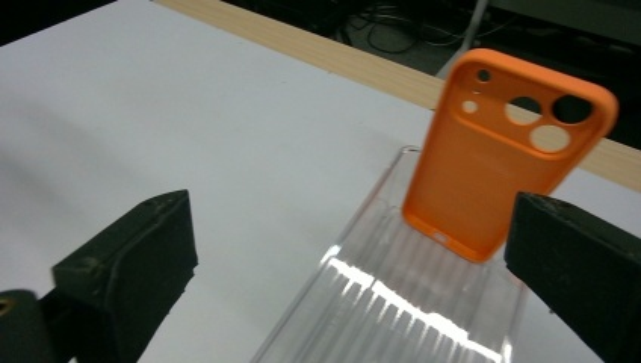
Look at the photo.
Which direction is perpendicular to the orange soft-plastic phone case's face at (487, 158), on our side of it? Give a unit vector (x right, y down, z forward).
[-0.60, 0.58, -0.55]
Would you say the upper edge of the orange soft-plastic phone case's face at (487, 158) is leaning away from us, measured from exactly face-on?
no
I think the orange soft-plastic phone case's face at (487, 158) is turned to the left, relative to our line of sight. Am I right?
yes
